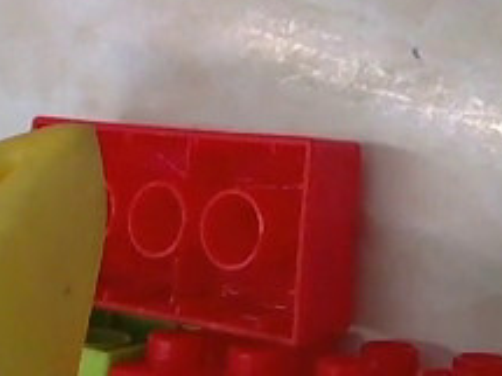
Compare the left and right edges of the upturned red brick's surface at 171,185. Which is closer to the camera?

right

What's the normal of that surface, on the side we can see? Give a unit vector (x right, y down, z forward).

x=-0.49, y=-0.01, z=-0.87

